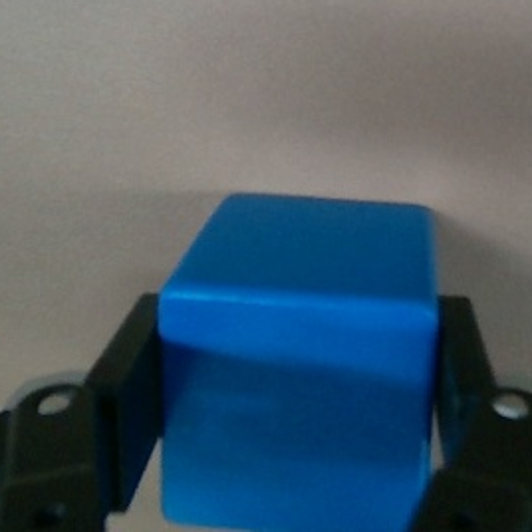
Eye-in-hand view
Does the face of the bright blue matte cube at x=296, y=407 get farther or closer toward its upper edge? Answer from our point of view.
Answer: closer
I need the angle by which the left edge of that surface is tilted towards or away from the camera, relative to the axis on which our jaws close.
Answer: away by 2°
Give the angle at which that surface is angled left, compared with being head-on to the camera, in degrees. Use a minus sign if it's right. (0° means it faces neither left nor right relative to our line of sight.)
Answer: 6
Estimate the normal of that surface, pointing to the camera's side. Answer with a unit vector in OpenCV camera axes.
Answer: (-0.14, 0.37, -0.92)
